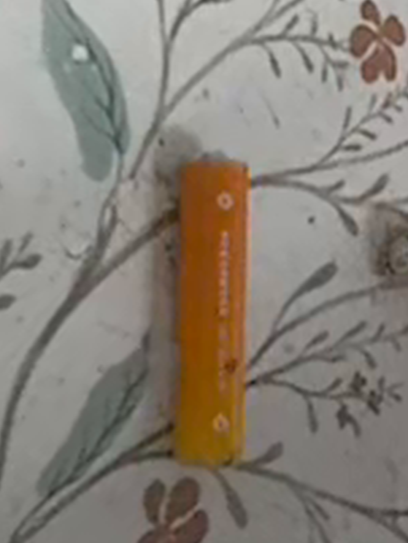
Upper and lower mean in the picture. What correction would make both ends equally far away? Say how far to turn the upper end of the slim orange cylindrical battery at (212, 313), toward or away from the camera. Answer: turn it toward the camera by 1°
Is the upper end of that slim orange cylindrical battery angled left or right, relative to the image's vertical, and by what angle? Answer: 0°
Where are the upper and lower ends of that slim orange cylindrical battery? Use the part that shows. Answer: (213, 161) and (210, 466)
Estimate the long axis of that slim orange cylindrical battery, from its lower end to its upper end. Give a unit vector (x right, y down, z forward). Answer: [0.01, -1.00, 0.03]
